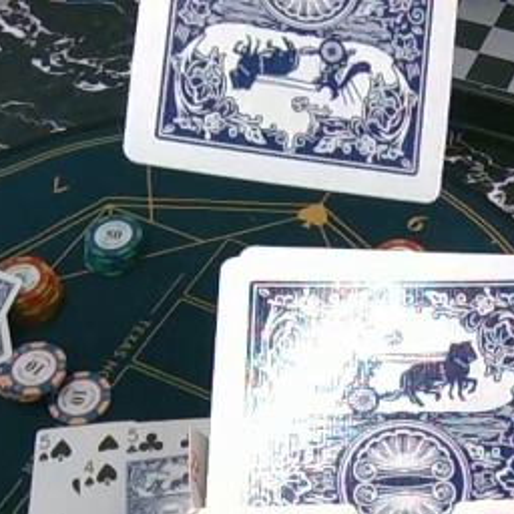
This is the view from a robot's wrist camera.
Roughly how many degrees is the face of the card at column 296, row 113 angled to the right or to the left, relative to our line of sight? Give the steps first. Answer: Normal (right, down, forward): [-0.06, -0.31, -0.95]
Result: 0 deg.
